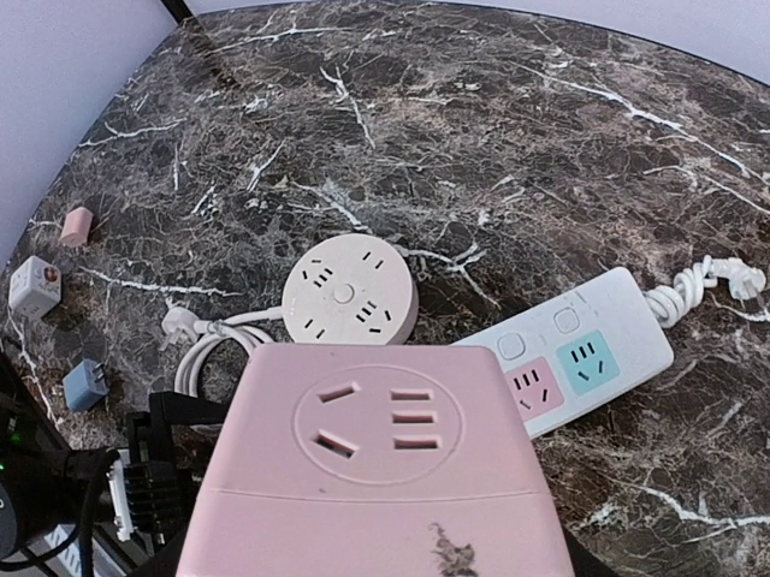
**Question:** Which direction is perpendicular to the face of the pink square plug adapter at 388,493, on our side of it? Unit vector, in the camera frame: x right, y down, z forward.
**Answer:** x=0.04, y=-0.89, z=-0.45

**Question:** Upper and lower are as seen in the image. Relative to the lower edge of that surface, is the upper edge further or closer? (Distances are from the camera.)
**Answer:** further

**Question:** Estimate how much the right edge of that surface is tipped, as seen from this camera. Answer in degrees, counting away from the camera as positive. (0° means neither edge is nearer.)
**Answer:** 3

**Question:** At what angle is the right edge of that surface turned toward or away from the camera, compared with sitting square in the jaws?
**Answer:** 2° away

